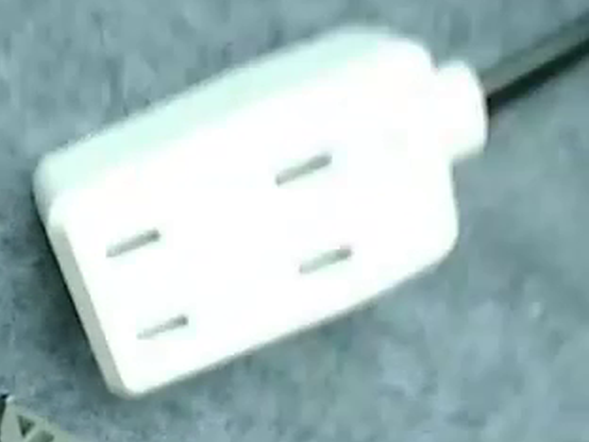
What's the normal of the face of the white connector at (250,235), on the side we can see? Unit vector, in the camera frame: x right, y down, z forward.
(0.36, 0.30, -0.88)
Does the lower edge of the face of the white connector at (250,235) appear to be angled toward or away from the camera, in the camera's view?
Away
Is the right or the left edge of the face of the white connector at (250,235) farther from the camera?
Right
